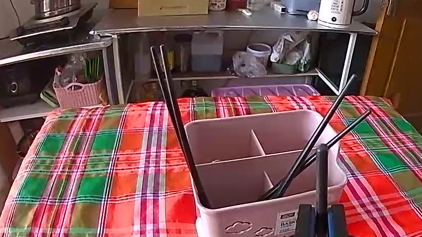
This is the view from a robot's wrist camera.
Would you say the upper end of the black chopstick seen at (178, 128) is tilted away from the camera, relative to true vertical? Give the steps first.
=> Ends: upper (156, 45); lower (207, 208)
Axis, lower to upper (right, down, forward): [-0.25, -0.90, -0.36]
Up: [-0.02, -0.85, -0.53]
Result: yes
